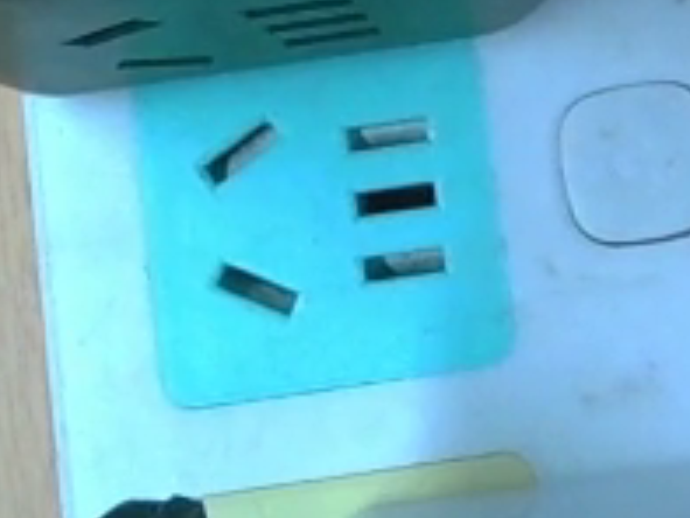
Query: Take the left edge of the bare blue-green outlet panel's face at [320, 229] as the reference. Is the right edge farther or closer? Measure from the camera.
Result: Closer
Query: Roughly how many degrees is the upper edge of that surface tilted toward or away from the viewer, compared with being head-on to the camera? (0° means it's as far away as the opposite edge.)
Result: 2 deg away
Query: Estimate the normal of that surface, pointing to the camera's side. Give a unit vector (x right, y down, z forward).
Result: [-0.18, -0.01, -0.98]
